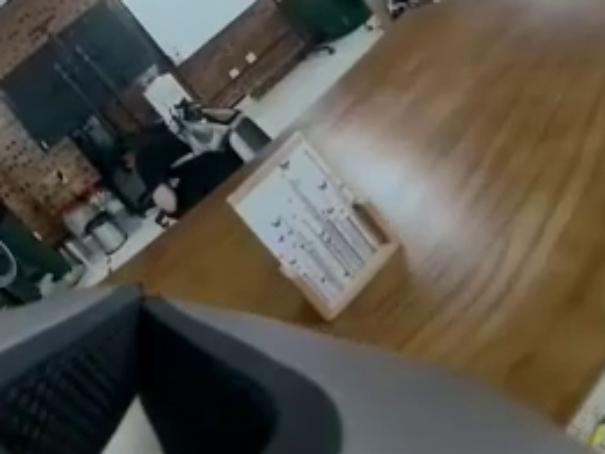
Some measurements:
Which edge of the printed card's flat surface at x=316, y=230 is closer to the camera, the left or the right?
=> left
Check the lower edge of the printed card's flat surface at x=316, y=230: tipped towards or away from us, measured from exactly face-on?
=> away
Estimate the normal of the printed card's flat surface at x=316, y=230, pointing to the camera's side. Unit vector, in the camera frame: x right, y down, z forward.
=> x=0.36, y=0.13, z=-0.92
